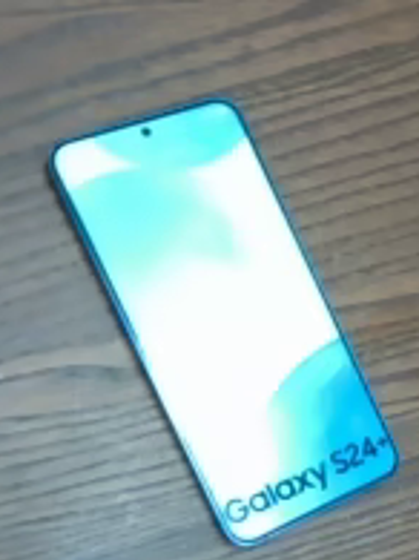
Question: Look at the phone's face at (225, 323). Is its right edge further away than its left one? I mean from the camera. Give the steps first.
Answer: Normal (right, down, forward): [0.18, -0.31, -0.93]
Result: yes

